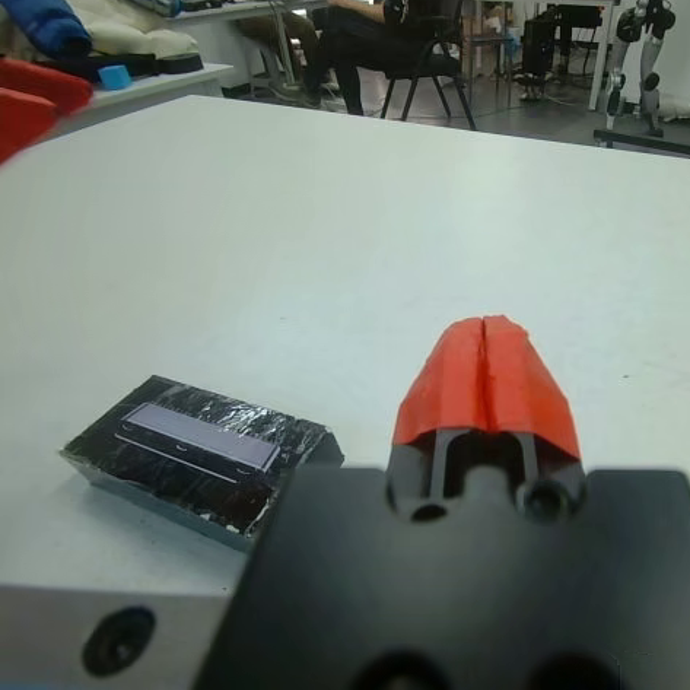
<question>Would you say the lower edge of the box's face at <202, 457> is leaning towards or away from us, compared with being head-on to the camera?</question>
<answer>towards</answer>
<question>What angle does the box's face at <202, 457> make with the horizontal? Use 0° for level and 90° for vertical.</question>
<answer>6 degrees</answer>
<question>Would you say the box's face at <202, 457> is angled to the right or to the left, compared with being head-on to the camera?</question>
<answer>left</answer>
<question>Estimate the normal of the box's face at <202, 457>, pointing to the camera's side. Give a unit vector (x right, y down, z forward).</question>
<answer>[-0.25, -0.69, -0.67]</answer>
